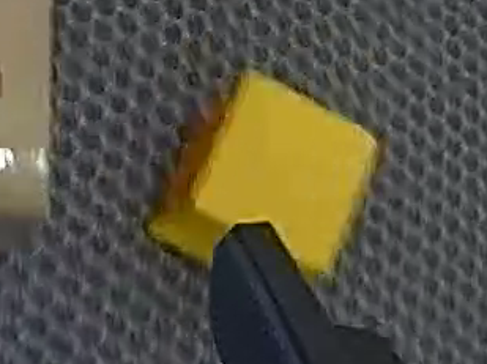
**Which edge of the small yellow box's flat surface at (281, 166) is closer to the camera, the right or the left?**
left

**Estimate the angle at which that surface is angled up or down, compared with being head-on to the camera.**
11° up

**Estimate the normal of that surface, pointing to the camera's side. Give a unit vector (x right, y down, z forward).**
[0.17, -0.18, -0.97]

